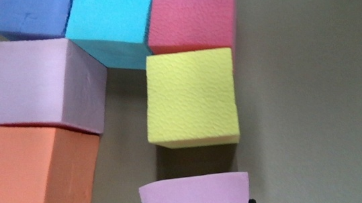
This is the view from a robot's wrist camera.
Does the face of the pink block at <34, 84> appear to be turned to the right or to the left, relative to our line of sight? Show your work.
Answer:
Normal (right, down, forward): x=-0.17, y=-0.25, z=-0.95
Result: To the left
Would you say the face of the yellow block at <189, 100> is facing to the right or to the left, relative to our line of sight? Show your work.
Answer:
Normal (right, down, forward): x=-0.20, y=-0.25, z=-0.95
Result: To the left
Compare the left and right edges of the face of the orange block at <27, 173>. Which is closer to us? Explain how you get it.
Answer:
Normal (right, down, forward): x=-0.15, y=-0.24, z=-0.96
Result: The right edge
